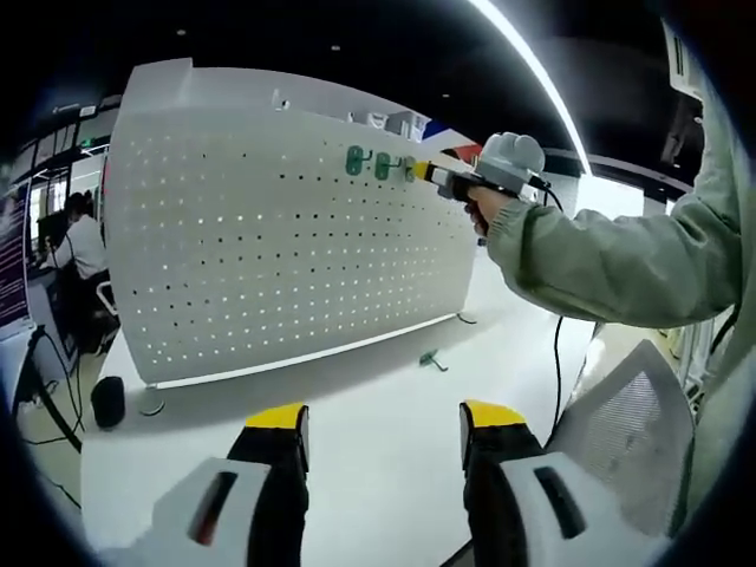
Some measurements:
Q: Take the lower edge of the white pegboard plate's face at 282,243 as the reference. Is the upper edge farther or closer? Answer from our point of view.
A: closer
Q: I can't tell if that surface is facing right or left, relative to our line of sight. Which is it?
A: right
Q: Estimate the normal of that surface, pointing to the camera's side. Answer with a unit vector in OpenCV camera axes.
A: (0.59, 0.32, -0.74)
